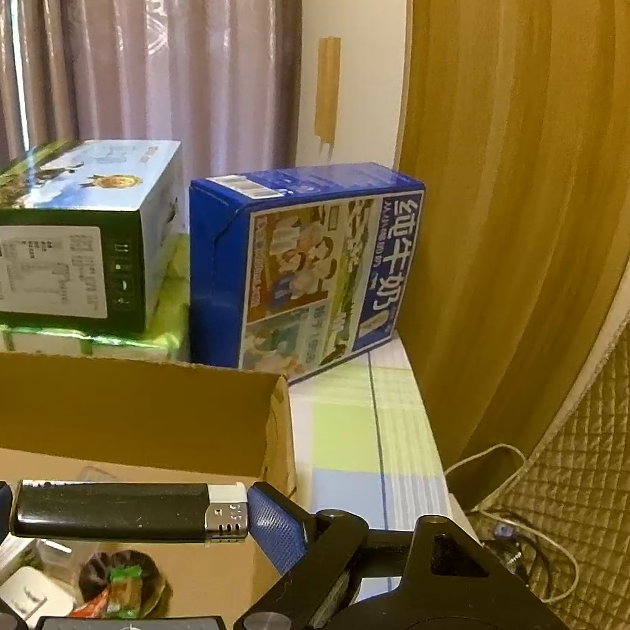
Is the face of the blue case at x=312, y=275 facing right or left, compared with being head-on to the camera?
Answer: Right.
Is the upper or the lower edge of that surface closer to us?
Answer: The upper edge.
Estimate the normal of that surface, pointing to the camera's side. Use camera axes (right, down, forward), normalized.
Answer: x=0.68, y=0.46, z=-0.57
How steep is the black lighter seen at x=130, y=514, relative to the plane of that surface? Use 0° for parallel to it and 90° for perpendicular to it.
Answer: 26°.
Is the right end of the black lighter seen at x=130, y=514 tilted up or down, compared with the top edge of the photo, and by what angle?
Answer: 0°.
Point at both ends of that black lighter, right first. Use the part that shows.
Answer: x=249, y=511 and x=11, y=510
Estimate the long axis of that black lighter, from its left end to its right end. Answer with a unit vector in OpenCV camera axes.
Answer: x=0.93, y=0.02, z=0.36
